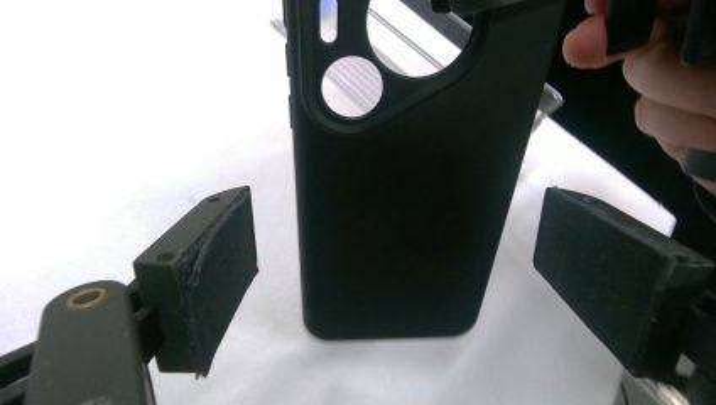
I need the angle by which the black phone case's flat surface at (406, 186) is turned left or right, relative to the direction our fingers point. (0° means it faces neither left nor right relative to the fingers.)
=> Right by 7 degrees.
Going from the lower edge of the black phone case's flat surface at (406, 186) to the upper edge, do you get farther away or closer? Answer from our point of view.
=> Closer.
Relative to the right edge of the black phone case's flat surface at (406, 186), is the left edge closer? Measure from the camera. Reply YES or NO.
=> YES
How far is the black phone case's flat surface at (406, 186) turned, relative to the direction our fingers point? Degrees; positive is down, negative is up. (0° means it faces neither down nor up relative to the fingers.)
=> 9
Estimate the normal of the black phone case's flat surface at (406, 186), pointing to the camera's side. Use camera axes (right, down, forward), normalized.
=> [0.11, 0.46, -0.88]
